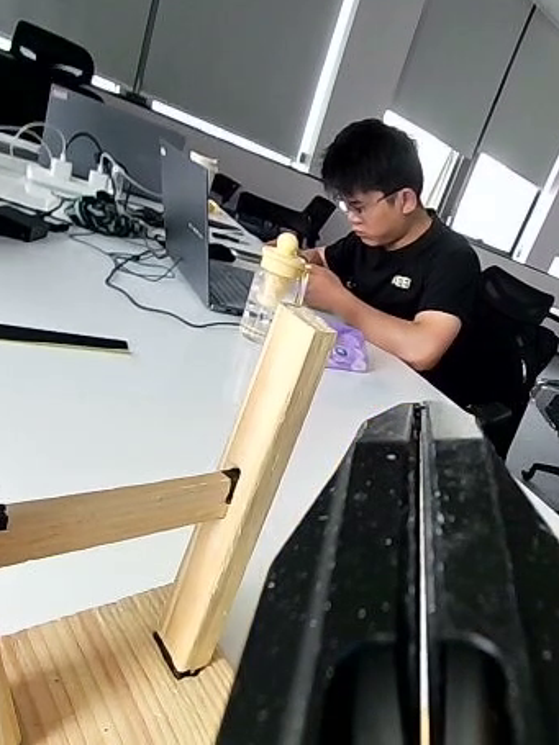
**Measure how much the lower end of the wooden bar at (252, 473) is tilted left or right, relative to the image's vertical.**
22 degrees left

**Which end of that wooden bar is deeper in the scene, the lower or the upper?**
lower

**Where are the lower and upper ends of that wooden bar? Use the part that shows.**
(175, 669) and (316, 313)

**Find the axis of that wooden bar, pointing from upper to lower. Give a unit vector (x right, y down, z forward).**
(-0.33, 0.88, 0.34)

